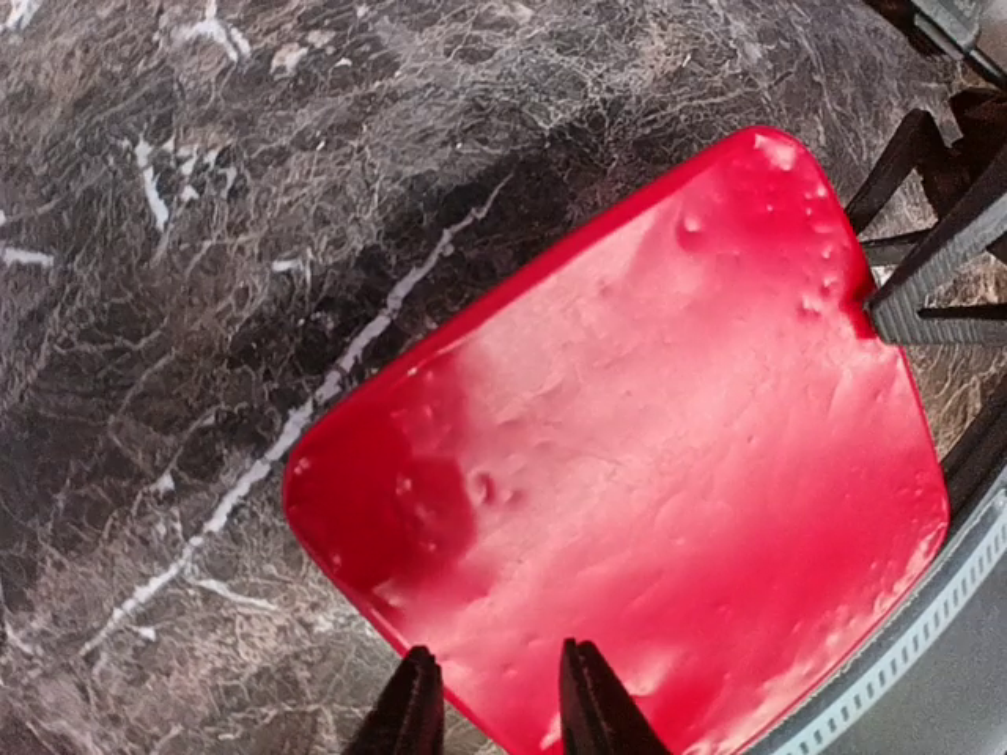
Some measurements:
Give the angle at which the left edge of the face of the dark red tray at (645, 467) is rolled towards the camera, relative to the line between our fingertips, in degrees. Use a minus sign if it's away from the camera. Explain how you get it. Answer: Normal (right, down, forward): [0.16, 0.07, -0.99]
Line between the fingertips: [1.00, -0.02, 0.01]
Result: 8
